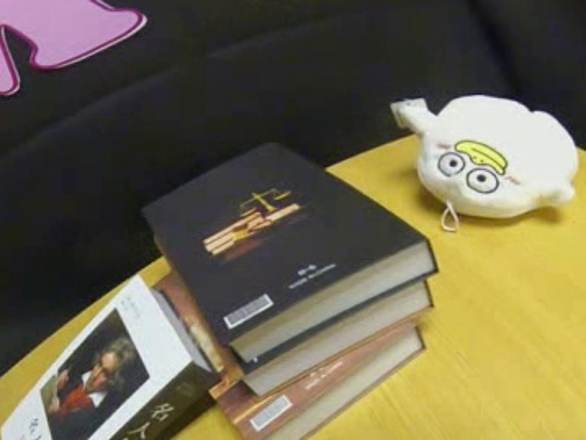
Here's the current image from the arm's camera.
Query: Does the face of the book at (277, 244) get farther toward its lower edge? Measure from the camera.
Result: no
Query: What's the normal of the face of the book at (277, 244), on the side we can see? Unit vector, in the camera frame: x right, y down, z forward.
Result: x=-0.37, y=-0.75, z=-0.55
